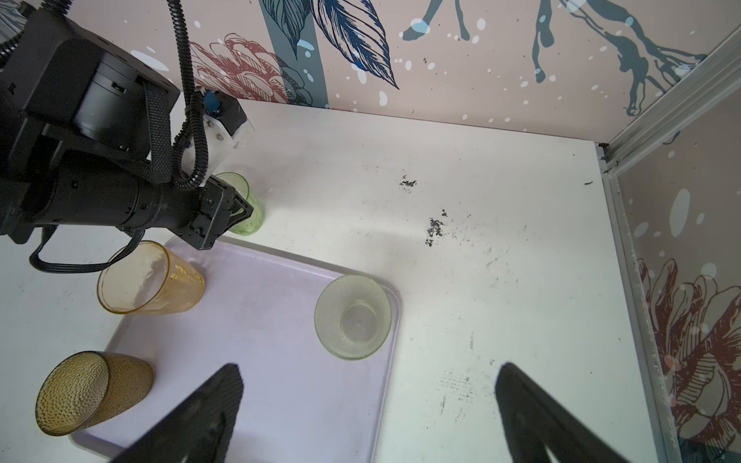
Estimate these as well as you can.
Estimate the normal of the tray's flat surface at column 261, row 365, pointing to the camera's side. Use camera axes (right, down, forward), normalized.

(-0.02, -0.39, -0.92)

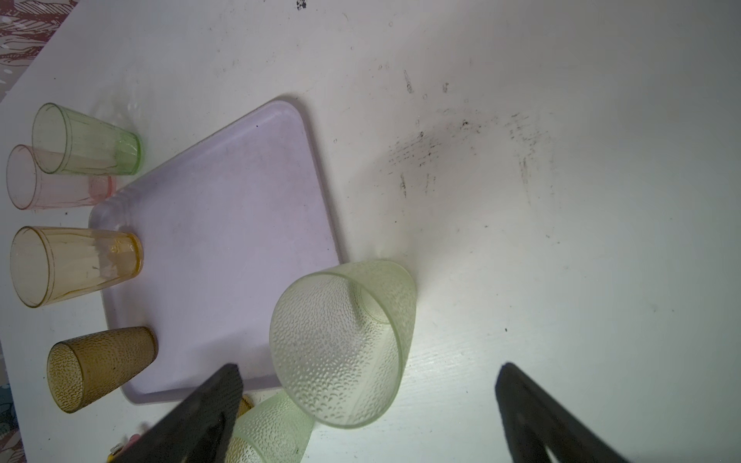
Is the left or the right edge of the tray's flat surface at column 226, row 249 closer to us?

The right edge

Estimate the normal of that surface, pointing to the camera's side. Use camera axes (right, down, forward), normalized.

(-0.33, 0.05, -0.94)

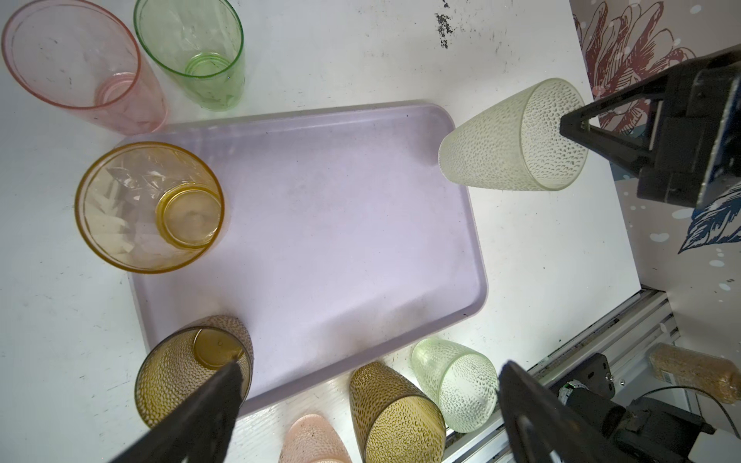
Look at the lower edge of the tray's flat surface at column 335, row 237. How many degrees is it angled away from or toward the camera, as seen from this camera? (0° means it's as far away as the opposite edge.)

1 degree toward the camera

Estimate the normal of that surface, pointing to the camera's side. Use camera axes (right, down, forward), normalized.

(0.32, -0.03, -0.95)

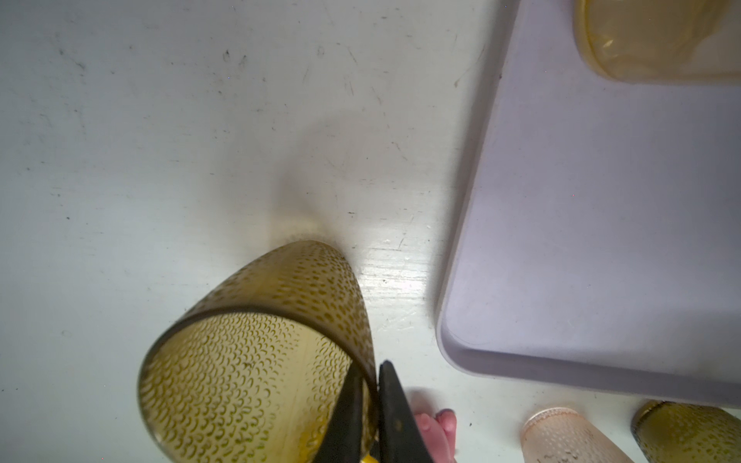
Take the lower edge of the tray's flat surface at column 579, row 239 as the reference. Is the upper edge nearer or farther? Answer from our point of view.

Nearer

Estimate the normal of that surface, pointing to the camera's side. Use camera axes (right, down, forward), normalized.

(0.02, 0.34, -0.94)

